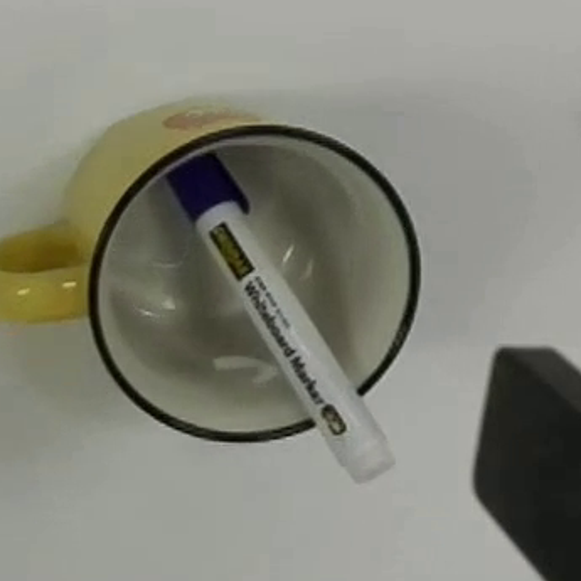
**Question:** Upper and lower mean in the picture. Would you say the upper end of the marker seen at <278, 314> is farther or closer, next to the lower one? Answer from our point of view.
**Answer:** Farther.

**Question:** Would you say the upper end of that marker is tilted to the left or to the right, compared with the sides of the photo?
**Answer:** Left.

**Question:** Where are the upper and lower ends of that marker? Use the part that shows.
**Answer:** <186, 161> and <376, 475>

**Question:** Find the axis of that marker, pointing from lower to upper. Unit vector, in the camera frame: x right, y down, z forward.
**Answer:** [-0.48, -0.81, 0.35]

